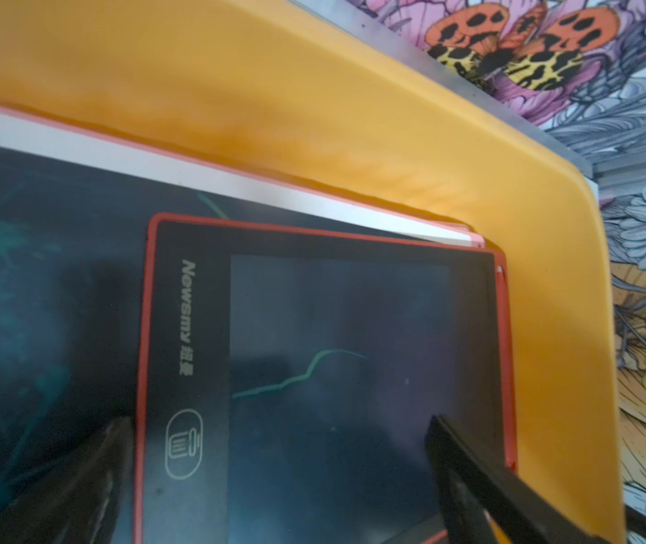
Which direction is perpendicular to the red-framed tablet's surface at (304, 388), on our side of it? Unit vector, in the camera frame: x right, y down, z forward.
(0.59, -0.08, -0.80)
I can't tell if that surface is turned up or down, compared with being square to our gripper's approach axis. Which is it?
Up.
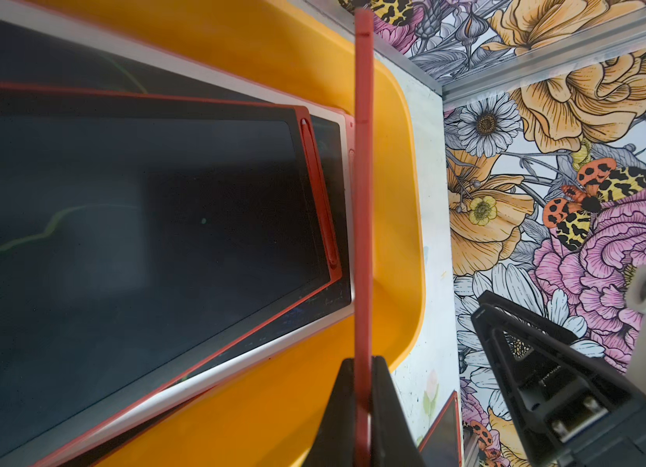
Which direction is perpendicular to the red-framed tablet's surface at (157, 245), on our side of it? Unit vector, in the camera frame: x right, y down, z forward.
(0.63, -0.03, -0.78)
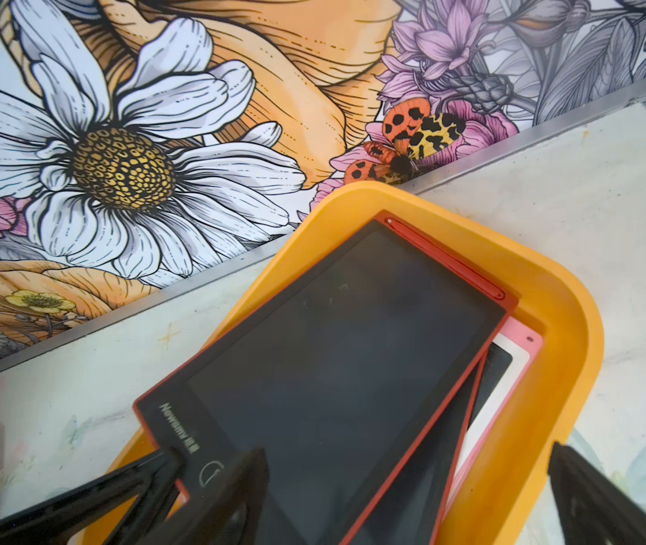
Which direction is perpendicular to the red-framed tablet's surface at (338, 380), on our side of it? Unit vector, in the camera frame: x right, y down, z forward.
(-0.21, -0.60, -0.77)
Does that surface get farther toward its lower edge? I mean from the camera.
No.
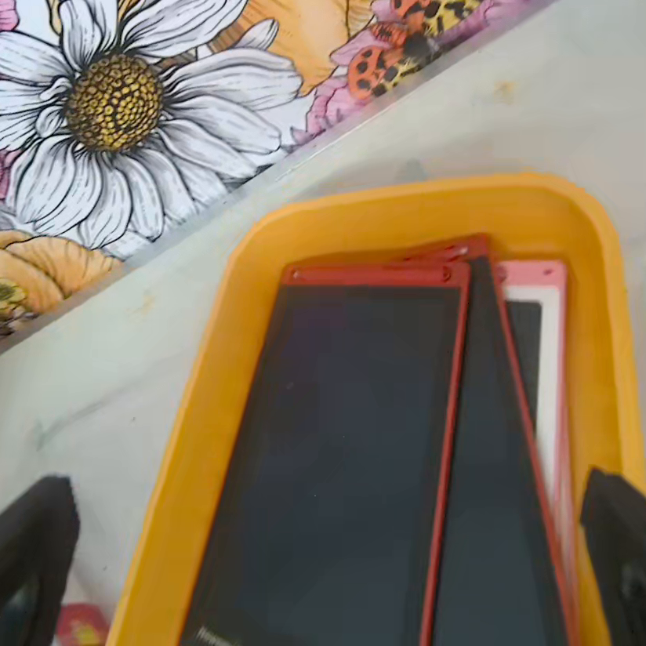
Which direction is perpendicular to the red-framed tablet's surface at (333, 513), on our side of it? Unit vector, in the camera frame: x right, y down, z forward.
(-0.51, -0.42, -0.75)
